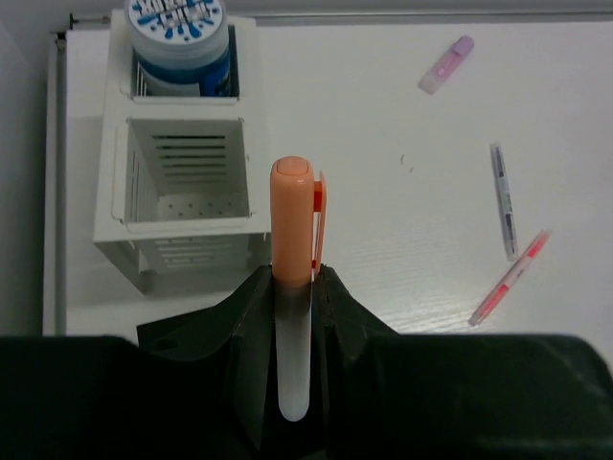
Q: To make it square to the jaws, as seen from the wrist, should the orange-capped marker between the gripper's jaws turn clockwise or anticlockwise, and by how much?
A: Turn it anticlockwise by 3 degrees
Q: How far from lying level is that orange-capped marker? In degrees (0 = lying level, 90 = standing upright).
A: 54 degrees
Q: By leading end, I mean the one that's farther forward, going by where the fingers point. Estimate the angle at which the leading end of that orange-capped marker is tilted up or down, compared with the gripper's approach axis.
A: Up by 71 degrees
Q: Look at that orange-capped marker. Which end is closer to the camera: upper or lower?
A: The upper end
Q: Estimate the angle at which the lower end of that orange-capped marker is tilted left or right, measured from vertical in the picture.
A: Left by 1 degree
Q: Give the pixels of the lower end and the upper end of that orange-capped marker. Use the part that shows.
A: x=290, y=420 and x=296, y=157
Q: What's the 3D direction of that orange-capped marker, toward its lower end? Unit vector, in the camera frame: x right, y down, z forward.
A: x=-0.04, y=0.85, z=0.52
